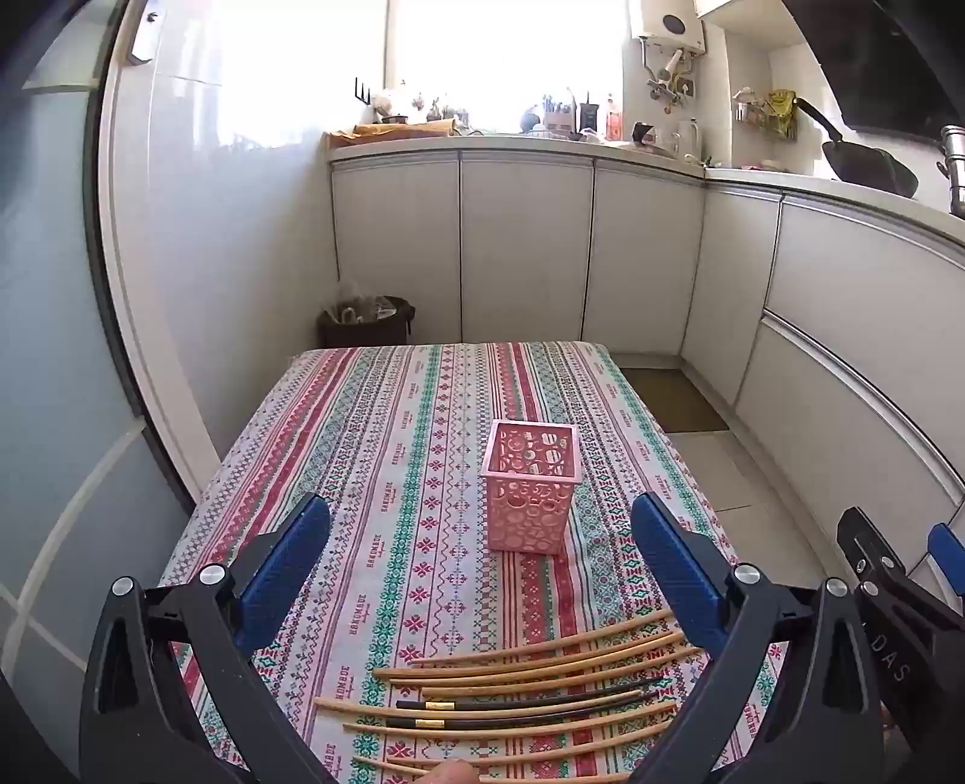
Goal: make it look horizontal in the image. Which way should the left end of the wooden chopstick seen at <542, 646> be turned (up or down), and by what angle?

Turn it 11 degrees up

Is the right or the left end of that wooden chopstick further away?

The right end

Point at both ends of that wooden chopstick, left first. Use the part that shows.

<409, 662> and <671, 610>

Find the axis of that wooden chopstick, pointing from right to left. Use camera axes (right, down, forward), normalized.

(-0.99, 0.08, -0.12)

